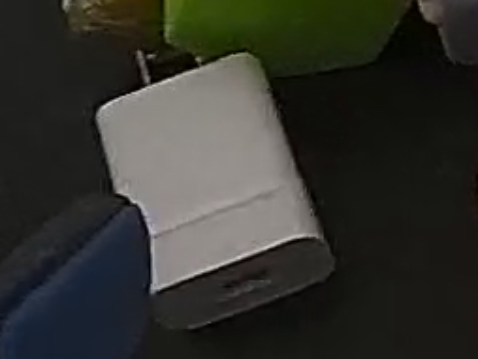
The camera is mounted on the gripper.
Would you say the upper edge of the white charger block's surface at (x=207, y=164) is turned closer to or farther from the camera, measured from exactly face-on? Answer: Farther from the camera
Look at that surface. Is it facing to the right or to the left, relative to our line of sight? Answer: To the left
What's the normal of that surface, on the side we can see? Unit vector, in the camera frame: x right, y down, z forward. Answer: x=-0.29, y=-0.46, z=-0.84
